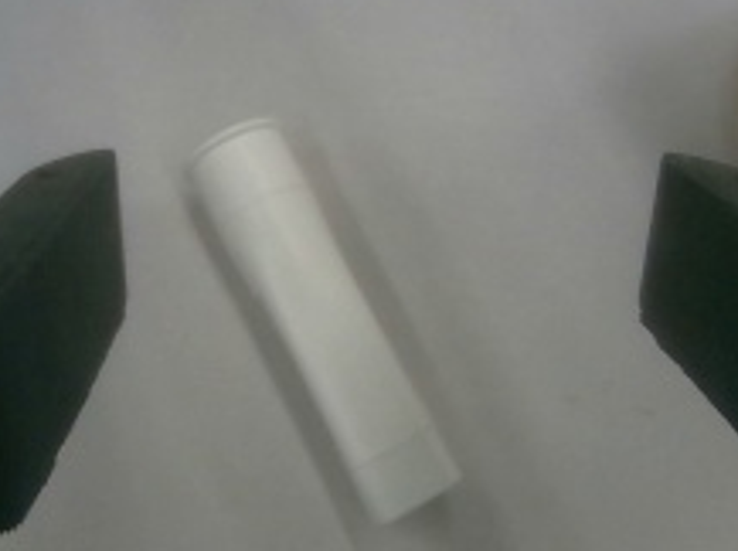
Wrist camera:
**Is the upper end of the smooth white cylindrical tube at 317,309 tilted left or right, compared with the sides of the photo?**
left

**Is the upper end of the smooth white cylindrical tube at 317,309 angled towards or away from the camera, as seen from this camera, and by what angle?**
7 degrees away

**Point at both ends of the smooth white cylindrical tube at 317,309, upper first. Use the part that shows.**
222,132 and 423,503

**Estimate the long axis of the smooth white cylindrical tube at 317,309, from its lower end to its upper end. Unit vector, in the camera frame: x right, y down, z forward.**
x=-0.50, y=-0.86, z=0.12

